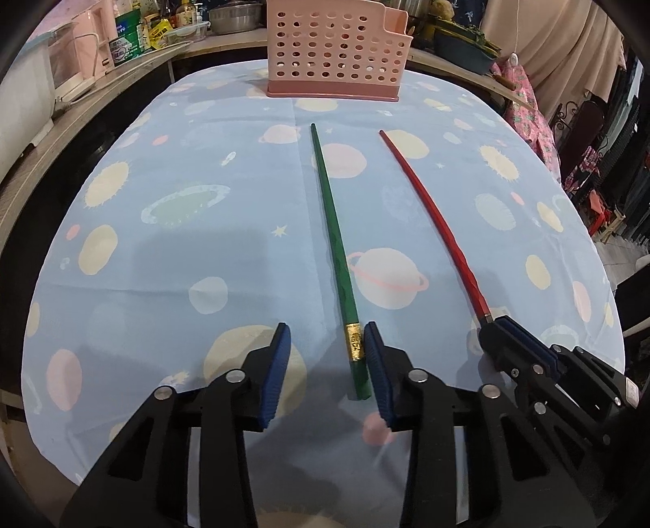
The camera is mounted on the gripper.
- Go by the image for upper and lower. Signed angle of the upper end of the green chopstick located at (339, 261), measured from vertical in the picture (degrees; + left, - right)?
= 11
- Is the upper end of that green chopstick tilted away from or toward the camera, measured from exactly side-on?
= Away from the camera
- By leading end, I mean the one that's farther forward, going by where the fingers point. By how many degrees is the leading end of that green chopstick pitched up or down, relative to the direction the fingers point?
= 45° up
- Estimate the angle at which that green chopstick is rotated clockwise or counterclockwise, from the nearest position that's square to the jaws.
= 11° counterclockwise
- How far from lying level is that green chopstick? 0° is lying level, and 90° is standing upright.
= 0°
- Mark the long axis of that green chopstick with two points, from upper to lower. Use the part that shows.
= (312, 123) and (363, 399)
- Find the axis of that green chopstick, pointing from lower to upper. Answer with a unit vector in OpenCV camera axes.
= [-0.13, -0.86, 0.49]
